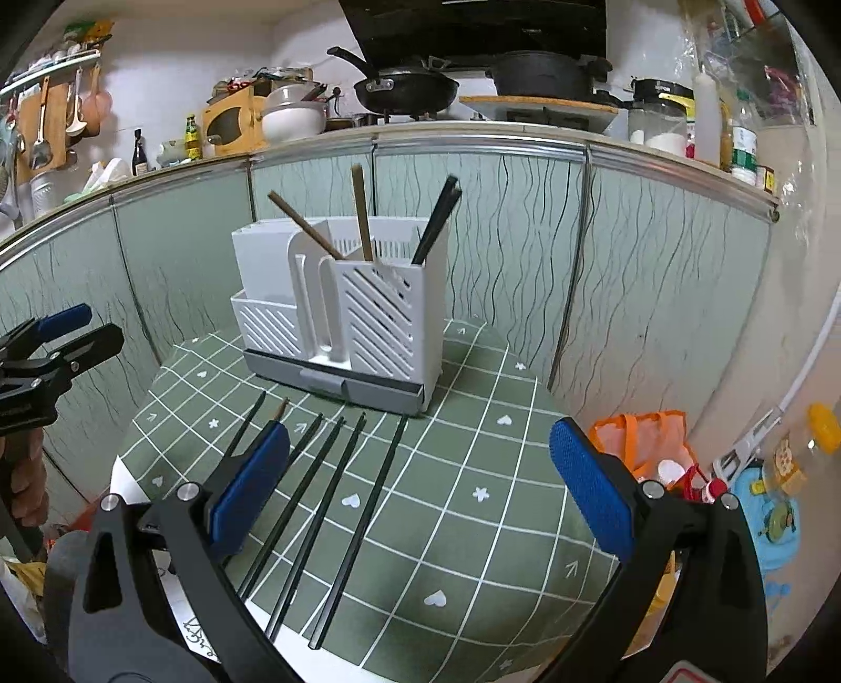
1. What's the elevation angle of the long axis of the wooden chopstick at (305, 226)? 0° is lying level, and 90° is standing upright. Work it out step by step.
Ends: left (269, 192); right (342, 260)
Axis, right to left (right, down, forward): x=-0.58, y=-0.53, z=-0.63
Up: x=0.00, y=-0.84, z=-0.55
Result: 51°
